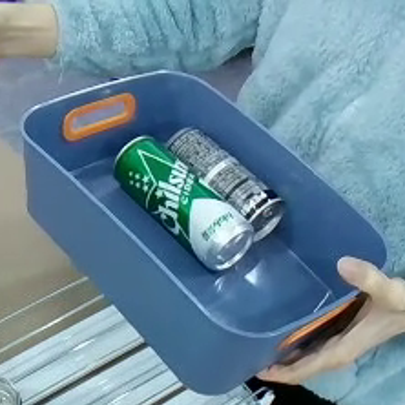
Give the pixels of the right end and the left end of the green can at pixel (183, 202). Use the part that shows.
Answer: (243, 256) and (121, 151)
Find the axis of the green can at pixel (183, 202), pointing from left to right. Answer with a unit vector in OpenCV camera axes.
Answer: x=0.68, y=0.59, z=-0.43
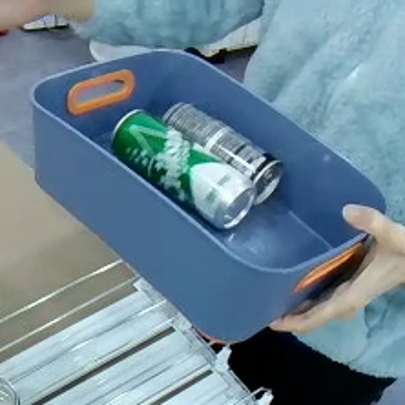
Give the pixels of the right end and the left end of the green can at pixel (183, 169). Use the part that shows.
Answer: (247, 214) and (117, 126)
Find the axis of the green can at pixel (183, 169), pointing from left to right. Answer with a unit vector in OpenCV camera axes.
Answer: x=0.75, y=0.54, z=-0.37
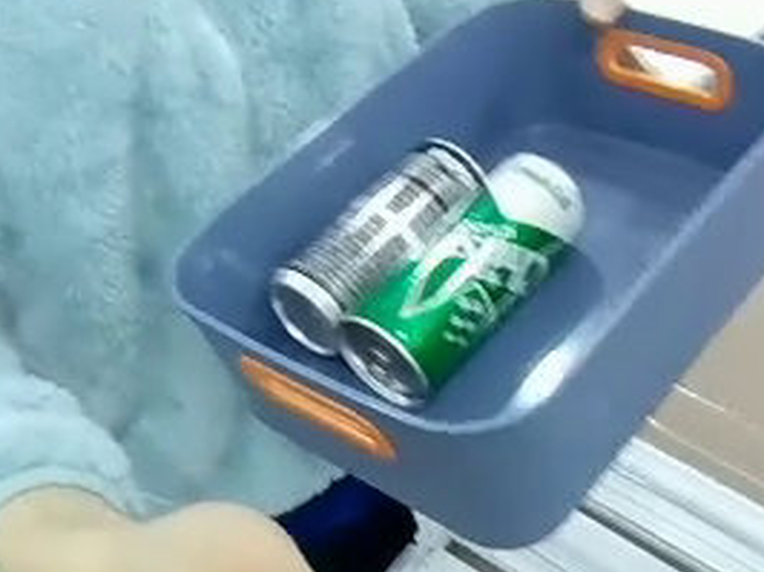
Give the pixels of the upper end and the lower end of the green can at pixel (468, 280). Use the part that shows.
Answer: (569, 175) and (370, 386)
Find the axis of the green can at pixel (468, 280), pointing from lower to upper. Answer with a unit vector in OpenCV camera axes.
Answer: x=0.62, y=-0.64, z=0.45
